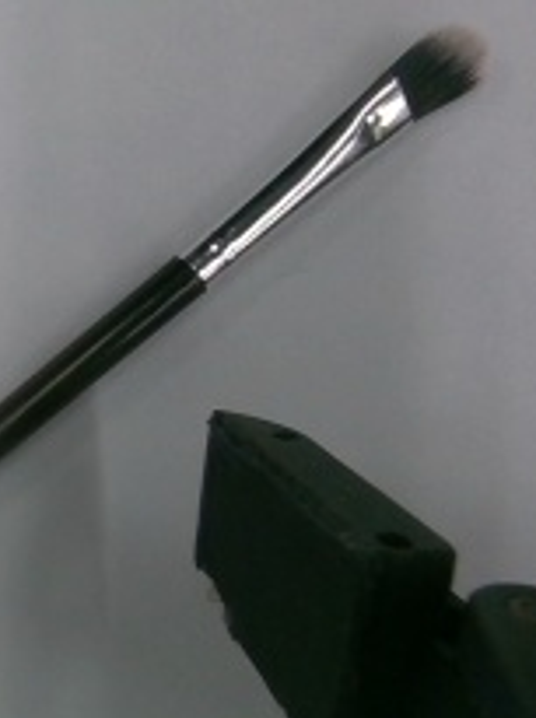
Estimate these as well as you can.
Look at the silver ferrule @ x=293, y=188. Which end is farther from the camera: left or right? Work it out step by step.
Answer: Ends: right x=406, y=91; left x=196, y=272
Axis, left to right (right, down, forward): (0.70, -0.65, 0.30)
Result: the right end
